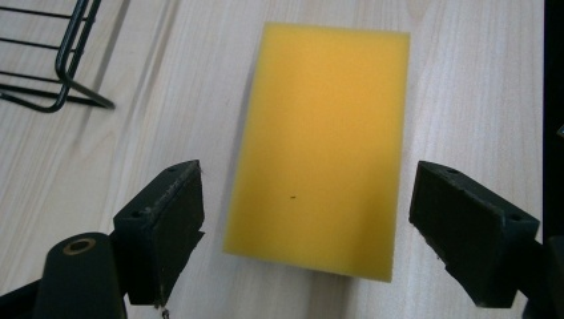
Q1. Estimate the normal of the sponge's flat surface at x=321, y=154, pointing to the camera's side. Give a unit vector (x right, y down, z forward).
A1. [-0.07, -0.20, -0.98]

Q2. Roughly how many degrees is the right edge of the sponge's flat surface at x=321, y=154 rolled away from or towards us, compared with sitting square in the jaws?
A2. 4° towards us.

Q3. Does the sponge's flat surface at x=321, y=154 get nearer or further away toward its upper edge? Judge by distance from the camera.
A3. Further away.

